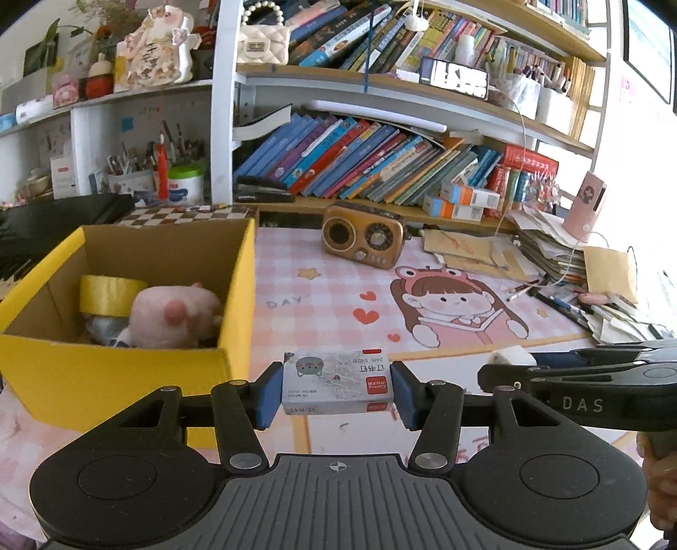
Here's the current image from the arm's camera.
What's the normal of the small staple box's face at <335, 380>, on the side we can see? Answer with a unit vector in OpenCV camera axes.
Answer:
(0.00, -0.80, -0.61)
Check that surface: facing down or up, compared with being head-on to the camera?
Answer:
up
